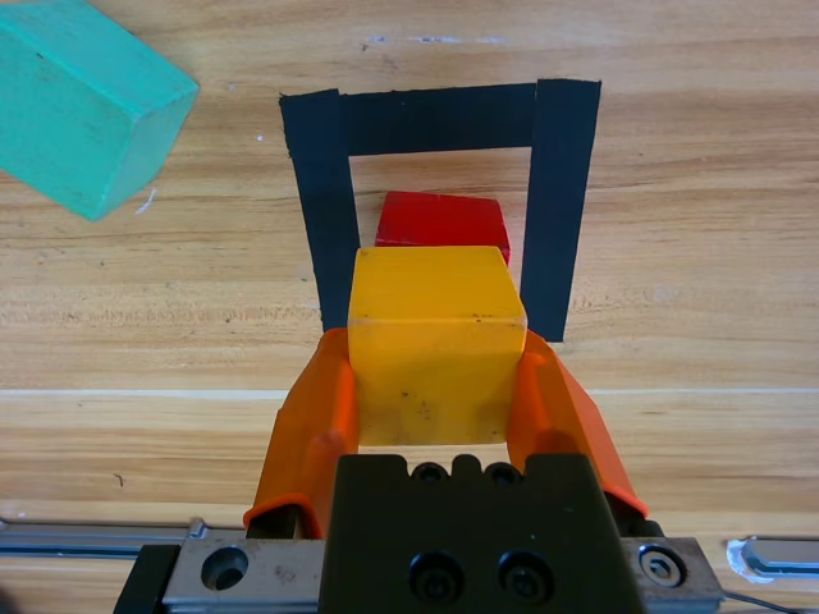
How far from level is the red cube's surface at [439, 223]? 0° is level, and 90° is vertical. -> 84 degrees.
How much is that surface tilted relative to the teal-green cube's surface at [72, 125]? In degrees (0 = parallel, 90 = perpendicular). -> 84 degrees.
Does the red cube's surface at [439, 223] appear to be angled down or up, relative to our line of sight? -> Up.
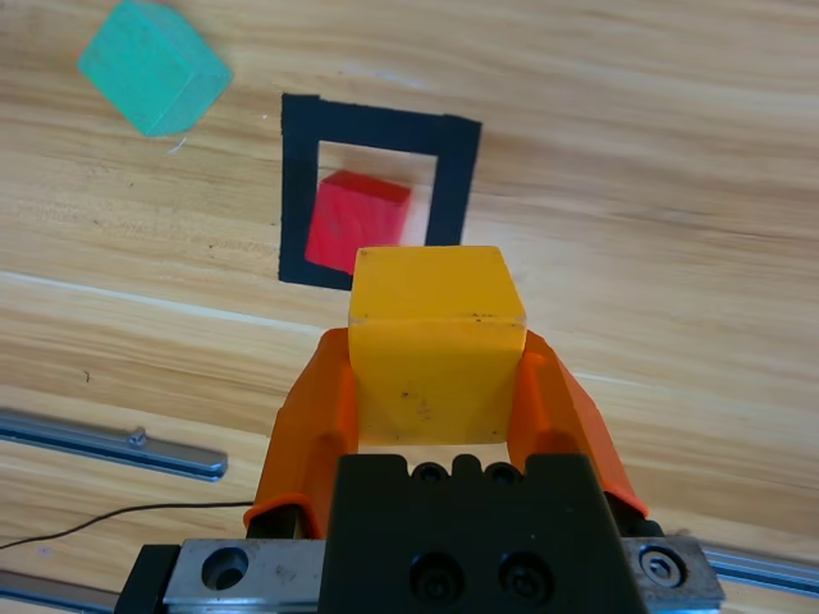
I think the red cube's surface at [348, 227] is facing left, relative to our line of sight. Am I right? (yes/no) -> Yes.
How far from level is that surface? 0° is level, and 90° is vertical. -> 5 degrees.
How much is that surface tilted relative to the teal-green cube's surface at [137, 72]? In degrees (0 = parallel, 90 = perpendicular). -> 6 degrees.
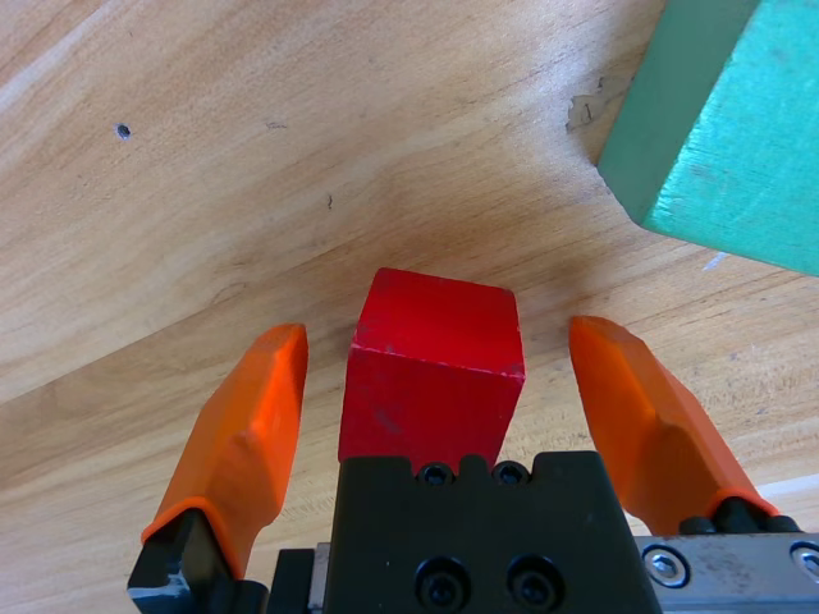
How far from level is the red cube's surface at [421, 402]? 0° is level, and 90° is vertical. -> 2 degrees.
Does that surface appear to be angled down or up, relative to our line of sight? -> Down.
